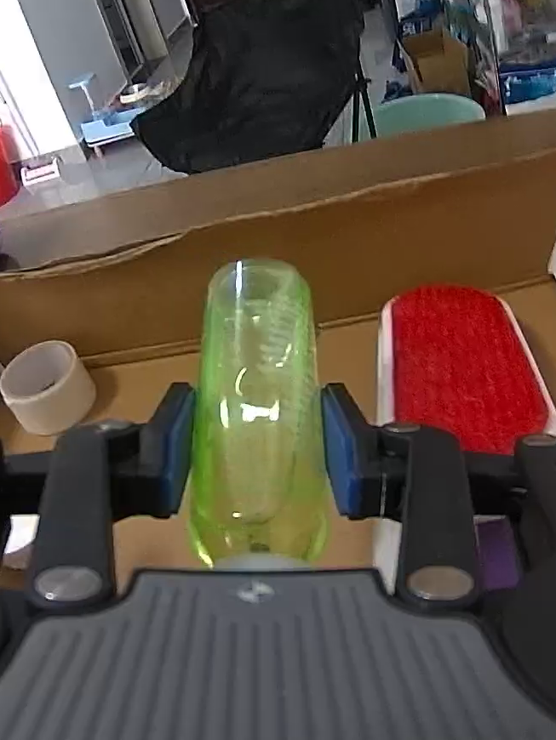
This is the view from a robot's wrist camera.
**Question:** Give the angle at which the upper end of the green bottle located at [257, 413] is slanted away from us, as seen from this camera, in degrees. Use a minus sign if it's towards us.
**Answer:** 38

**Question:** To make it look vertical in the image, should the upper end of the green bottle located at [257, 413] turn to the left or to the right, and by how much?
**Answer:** turn it left by 1°

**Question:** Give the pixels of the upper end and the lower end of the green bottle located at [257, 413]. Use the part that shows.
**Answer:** [258, 257] and [255, 568]

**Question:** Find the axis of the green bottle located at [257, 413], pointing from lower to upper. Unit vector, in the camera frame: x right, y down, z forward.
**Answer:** [-0.02, -0.77, 0.64]

